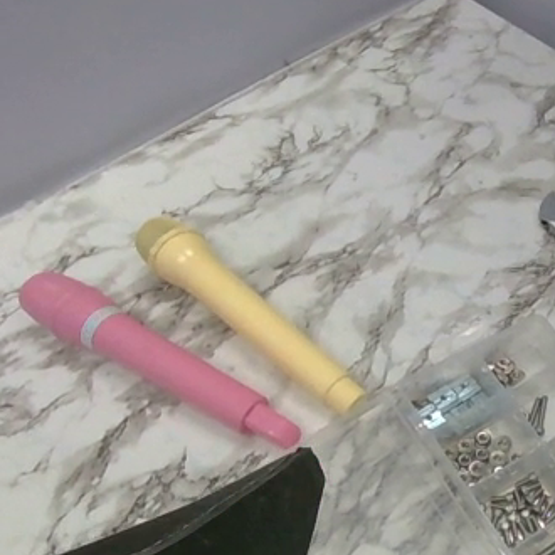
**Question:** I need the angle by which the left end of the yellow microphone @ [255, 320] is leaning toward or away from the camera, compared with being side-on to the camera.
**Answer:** away by 30 degrees

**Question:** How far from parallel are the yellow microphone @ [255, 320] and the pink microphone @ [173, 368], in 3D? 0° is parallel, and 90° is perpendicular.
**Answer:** 10 degrees

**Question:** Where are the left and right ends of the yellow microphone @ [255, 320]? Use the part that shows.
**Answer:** [142, 225] and [354, 403]

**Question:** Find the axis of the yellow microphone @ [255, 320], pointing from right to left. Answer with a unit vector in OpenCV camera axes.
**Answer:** (-0.66, -0.57, 0.49)

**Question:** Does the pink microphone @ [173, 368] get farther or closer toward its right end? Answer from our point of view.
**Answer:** closer

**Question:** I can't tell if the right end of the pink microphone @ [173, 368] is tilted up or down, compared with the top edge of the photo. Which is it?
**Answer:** down

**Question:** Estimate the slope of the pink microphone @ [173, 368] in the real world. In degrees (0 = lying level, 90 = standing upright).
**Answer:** 5 degrees

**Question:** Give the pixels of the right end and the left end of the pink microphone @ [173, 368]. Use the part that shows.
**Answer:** [296, 441] and [25, 281]

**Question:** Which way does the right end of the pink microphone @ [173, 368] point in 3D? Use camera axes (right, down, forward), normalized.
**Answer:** (0.77, 0.45, -0.45)

